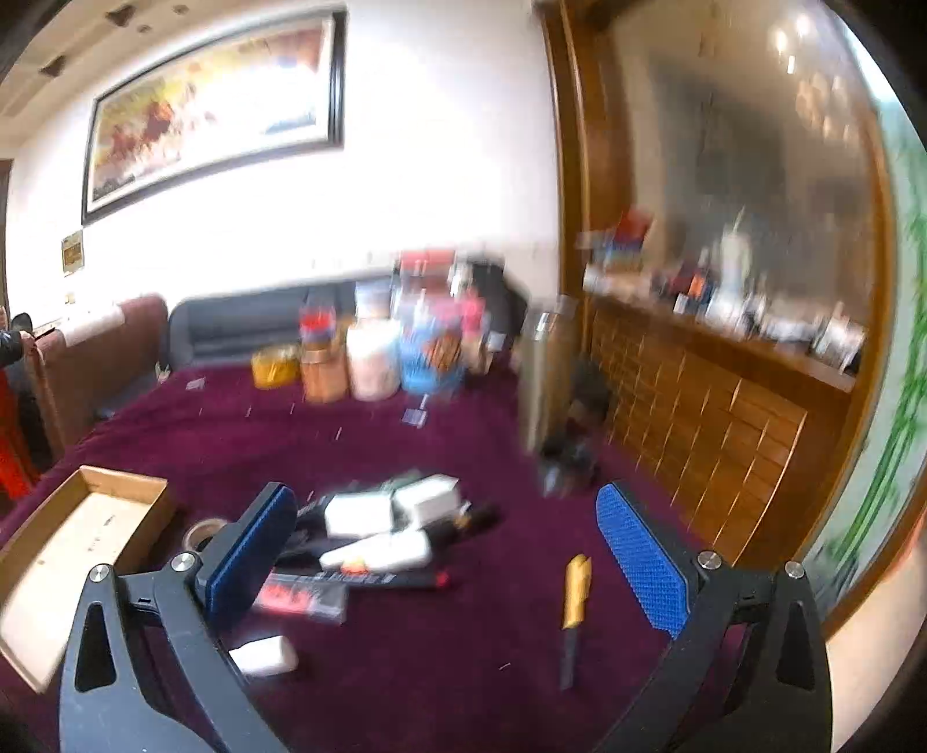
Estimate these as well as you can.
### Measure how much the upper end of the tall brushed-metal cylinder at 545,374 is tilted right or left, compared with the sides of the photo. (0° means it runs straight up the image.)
right by 5°

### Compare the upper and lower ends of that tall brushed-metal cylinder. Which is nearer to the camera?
upper

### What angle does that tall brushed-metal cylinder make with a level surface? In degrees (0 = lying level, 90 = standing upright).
87°

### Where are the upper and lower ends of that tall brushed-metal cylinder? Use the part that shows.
551,295 and 537,453

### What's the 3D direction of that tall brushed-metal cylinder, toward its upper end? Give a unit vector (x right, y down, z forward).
(0.02, -0.95, -0.31)

